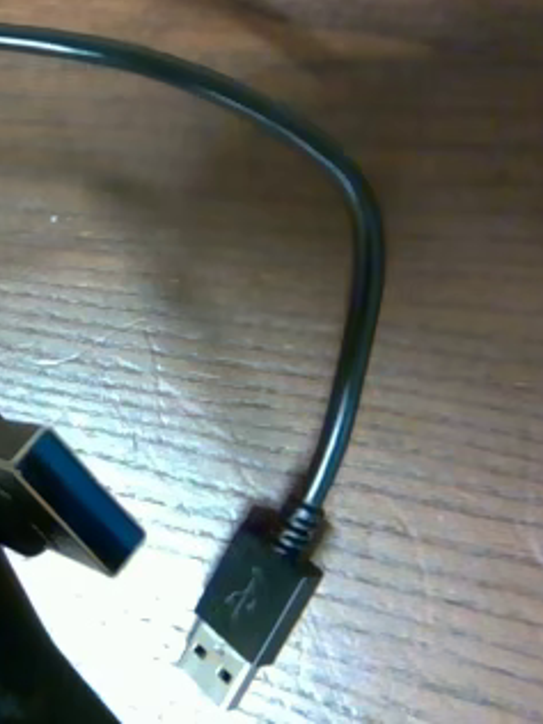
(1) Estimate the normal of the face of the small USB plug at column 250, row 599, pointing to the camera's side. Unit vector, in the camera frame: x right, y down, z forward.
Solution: x=-0.37, y=-0.11, z=-0.92
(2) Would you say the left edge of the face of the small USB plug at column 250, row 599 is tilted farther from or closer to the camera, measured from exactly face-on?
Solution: farther from the camera
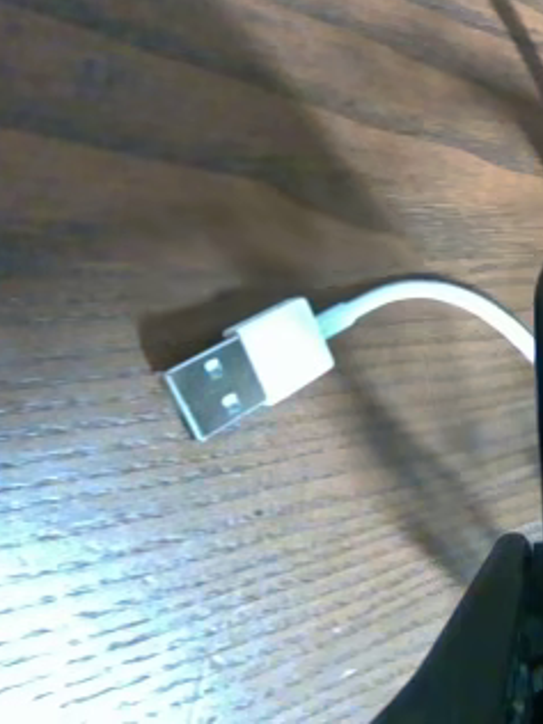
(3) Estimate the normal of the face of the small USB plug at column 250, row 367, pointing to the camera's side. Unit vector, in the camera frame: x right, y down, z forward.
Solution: x=0.45, y=0.25, z=-0.85
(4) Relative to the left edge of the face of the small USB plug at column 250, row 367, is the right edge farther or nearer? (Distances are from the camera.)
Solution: farther
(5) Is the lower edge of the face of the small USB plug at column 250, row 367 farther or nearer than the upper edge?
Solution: farther
